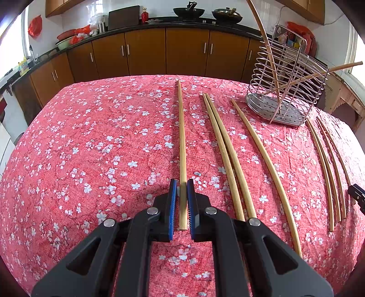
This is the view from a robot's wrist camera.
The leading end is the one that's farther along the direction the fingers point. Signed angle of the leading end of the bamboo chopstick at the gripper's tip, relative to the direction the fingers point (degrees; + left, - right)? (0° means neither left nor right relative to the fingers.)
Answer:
1
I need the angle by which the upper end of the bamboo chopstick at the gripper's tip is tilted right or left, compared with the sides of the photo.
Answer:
left by 2 degrees
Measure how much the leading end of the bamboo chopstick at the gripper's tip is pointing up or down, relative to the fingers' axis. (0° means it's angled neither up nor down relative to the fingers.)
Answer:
up by 35 degrees
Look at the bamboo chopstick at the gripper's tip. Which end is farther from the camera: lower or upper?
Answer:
the upper end
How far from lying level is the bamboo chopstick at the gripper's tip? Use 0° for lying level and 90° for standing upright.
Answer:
0 degrees
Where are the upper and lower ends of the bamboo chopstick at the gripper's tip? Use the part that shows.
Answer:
(180, 79) and (184, 229)
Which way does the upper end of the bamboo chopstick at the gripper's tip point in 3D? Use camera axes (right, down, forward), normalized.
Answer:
(-0.02, -0.77, 0.64)
